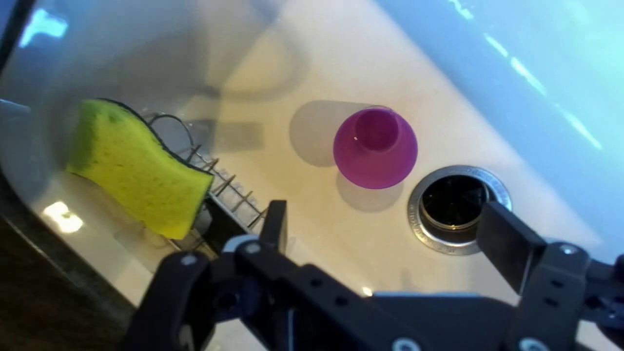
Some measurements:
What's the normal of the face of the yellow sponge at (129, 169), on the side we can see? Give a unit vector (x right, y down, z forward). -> [-0.16, 0.28, -0.95]
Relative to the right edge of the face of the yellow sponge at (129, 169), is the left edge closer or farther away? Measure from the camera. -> Farther away
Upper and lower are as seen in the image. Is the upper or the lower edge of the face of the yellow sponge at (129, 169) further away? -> Lower
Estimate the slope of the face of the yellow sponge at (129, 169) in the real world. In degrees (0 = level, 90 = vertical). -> 6°
